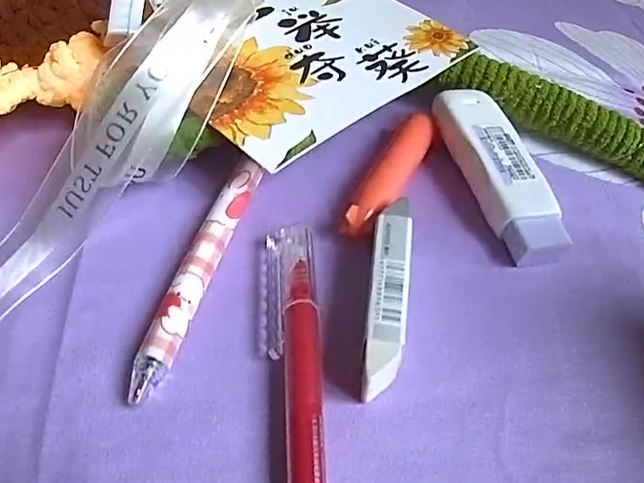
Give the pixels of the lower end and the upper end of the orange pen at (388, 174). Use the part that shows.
(347, 234) and (430, 115)
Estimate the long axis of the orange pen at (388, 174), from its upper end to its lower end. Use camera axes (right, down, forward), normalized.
(-0.47, 0.69, -0.54)
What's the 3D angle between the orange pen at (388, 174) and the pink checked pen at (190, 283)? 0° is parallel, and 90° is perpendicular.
13 deg
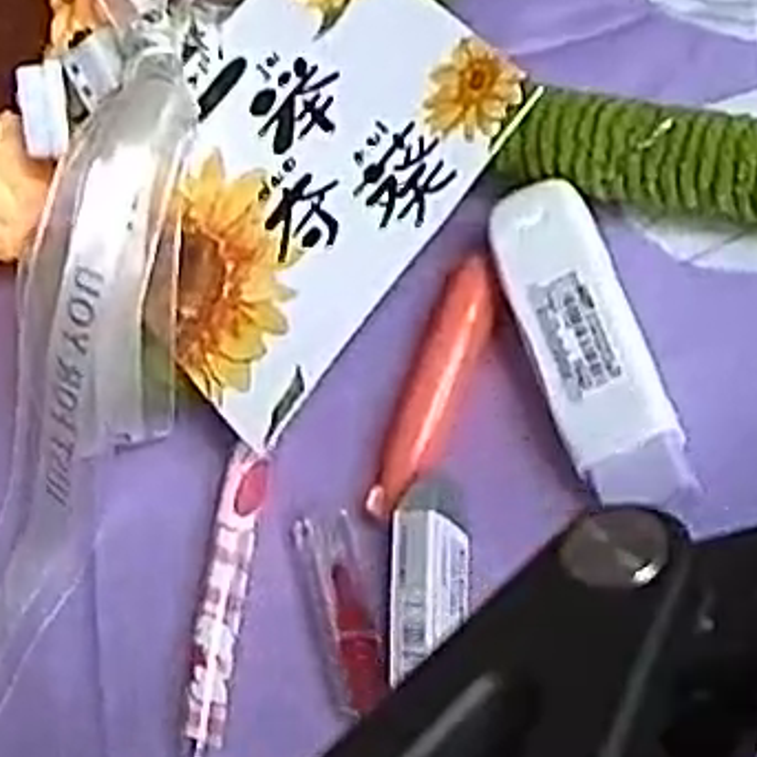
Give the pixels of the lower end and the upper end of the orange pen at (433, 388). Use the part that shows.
(381, 521) and (490, 256)
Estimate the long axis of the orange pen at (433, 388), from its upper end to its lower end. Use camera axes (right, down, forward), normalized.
(-0.45, 0.88, -0.16)
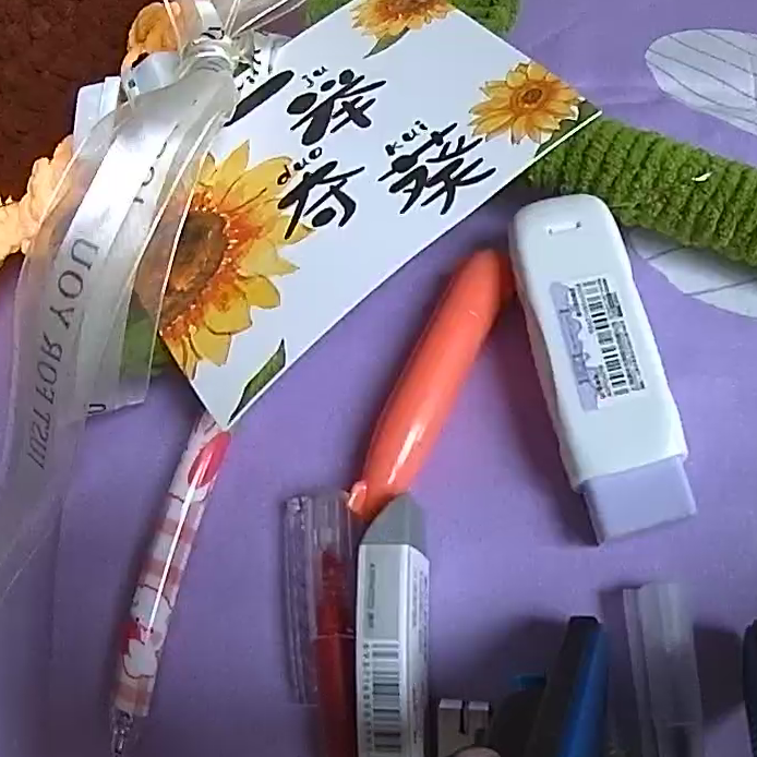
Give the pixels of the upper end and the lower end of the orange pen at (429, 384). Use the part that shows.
(498, 251) and (368, 521)
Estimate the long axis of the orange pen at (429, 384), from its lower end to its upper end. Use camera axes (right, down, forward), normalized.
(0.44, -0.87, 0.23)
